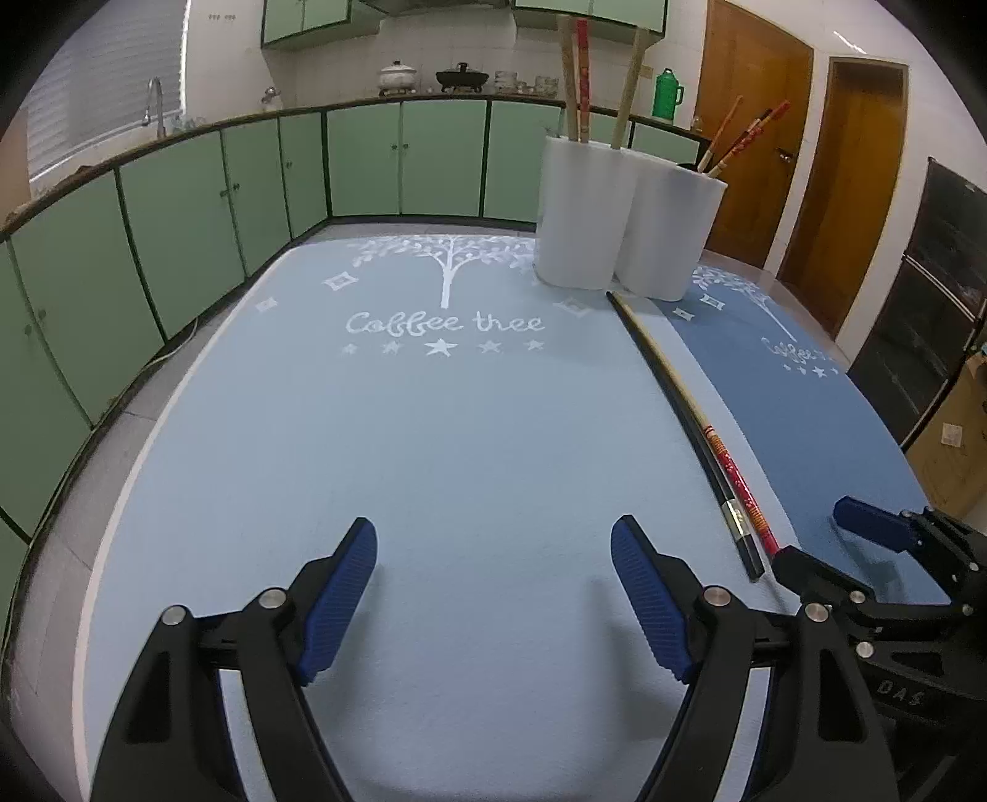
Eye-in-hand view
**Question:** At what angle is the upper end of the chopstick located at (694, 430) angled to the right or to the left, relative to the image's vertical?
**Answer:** Left by 27°.

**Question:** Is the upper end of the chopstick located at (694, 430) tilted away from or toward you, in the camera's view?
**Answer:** Away.

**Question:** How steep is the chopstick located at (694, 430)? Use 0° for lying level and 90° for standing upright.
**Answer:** 1°.

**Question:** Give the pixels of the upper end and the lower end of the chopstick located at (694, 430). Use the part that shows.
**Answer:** (610, 290) and (758, 580)

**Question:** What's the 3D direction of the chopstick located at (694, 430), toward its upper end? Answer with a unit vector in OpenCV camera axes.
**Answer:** (-0.07, -0.69, 0.72)

